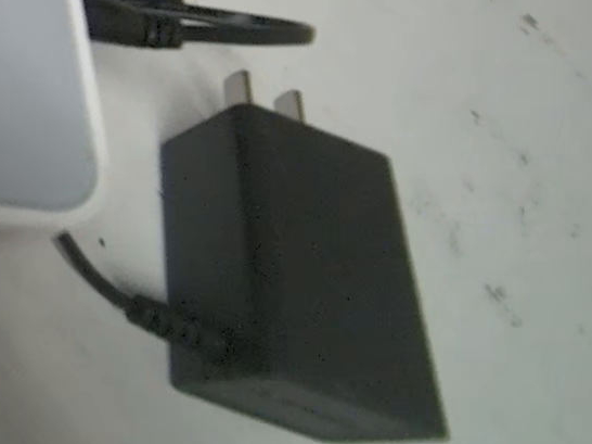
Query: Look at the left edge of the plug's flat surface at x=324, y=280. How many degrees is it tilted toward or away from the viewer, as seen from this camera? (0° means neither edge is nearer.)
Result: Toward by 48 deg
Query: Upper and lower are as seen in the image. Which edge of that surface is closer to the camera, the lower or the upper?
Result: Lower
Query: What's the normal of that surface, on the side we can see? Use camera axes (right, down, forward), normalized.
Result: [0.71, -0.28, -0.65]
